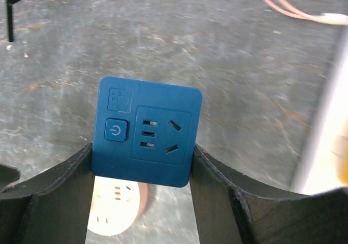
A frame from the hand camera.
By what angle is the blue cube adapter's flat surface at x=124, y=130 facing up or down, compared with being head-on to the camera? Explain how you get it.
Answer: Normal (right, down, forward): x=0.09, y=0.14, z=-0.99
Result: Down by 10°
